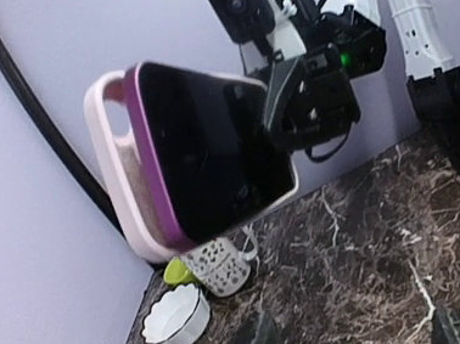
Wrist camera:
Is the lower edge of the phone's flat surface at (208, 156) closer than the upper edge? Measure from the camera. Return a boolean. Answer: True
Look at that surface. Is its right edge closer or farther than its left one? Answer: Farther
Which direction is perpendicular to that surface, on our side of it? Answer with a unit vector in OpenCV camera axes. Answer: [0.85, -0.30, -0.44]
